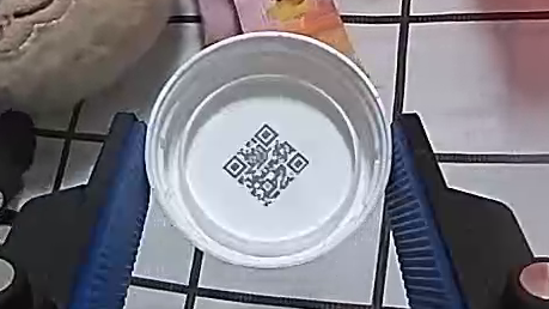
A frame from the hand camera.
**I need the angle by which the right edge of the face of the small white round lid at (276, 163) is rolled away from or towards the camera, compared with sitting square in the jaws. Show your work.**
Normal (right, down, forward): x=-0.06, y=-0.22, z=-0.97
Line between the fingertips: x=1.00, y=0.00, z=0.02
Result: 4 deg towards

